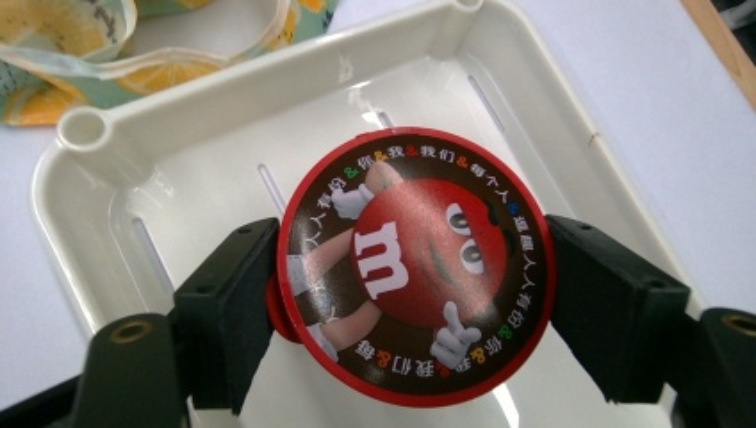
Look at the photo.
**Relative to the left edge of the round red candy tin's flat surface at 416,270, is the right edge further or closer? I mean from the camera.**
Further

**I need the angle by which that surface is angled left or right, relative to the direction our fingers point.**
Right by 4 degrees

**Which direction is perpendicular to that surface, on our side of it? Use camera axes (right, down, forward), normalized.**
x=0.07, y=-0.21, z=-0.97

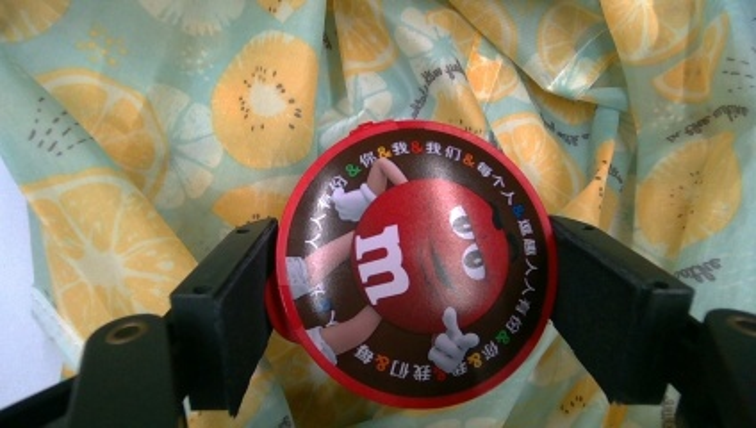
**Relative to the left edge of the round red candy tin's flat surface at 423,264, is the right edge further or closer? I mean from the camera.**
Further

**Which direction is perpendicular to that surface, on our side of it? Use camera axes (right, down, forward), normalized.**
x=0.09, y=-0.11, z=-0.99

